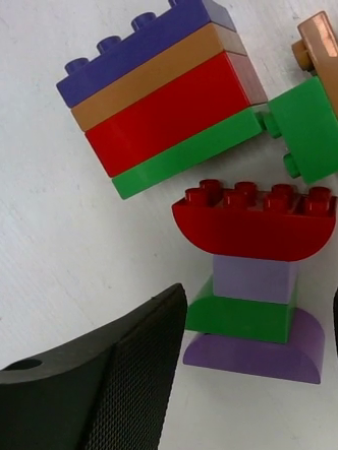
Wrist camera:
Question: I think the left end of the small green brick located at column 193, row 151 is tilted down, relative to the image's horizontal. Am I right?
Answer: yep

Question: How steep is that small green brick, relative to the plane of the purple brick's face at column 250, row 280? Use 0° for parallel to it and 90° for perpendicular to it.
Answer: 1°

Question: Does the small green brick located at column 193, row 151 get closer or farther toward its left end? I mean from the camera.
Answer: farther

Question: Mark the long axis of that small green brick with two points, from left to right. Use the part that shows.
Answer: column 117, row 190 and column 268, row 113

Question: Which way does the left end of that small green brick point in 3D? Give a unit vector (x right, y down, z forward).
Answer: x=-0.78, y=0.37, z=0.51

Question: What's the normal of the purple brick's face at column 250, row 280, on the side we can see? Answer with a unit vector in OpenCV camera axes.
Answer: x=-0.41, y=0.30, z=-0.86

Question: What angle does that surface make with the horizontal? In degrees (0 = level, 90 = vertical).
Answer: 1°

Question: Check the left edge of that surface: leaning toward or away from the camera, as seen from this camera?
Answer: away from the camera

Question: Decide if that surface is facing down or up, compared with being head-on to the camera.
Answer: down

